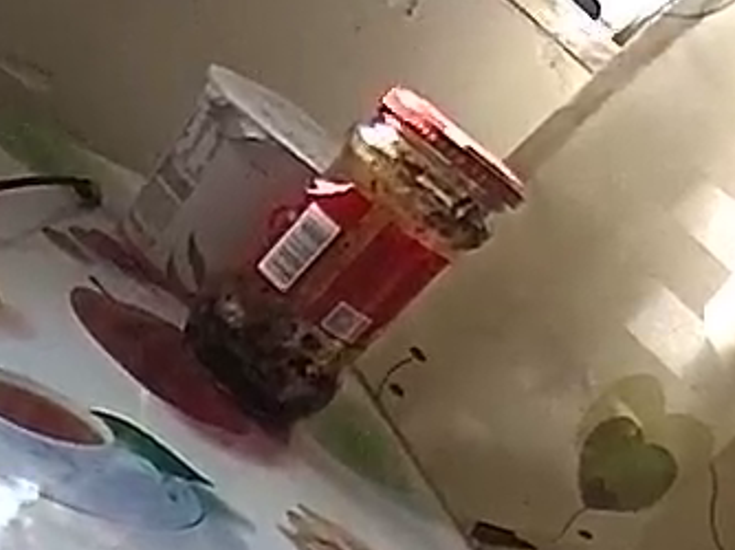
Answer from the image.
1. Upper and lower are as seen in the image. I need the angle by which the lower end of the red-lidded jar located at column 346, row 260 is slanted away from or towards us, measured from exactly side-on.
9° away from us
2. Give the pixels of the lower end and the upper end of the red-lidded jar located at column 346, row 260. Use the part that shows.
column 231, row 396 and column 465, row 129
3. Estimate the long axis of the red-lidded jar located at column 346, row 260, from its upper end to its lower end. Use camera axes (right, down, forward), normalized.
(-0.63, 0.76, 0.15)
